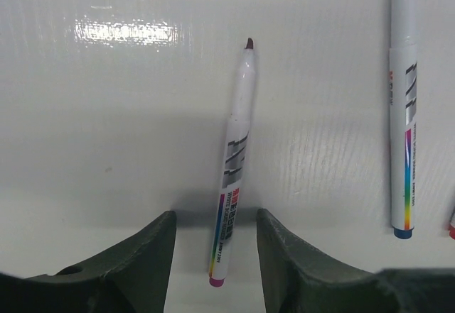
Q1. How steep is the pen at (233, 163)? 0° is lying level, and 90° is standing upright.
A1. 3 degrees

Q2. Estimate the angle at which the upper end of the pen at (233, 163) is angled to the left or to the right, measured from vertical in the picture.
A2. 8 degrees right

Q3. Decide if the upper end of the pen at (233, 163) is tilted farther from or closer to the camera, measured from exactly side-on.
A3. Closer

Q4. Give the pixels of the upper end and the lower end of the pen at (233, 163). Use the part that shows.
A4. (251, 38) and (216, 286)

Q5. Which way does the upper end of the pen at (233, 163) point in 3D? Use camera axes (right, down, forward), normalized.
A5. [0.12, -0.94, -0.32]

